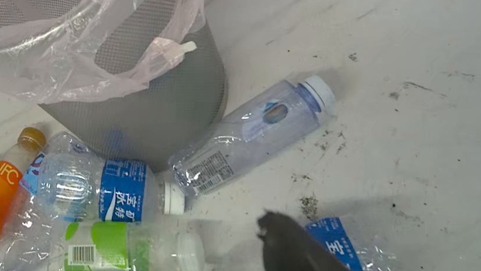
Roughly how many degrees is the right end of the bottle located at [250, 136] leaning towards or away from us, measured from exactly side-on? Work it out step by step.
Ends: right [327, 85]; left [178, 184]
Axis, left to right (right, down, forward): (0.82, -0.56, 0.10)
Result: away from us by 7°
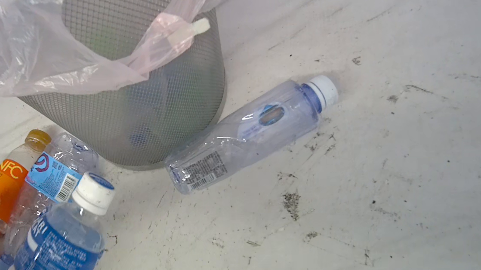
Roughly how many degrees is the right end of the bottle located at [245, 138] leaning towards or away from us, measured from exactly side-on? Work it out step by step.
Ends: right [334, 84]; left [173, 182]
Axis, left to right (right, down, forward): (0.84, -0.51, 0.19)
Result: away from us by 12°
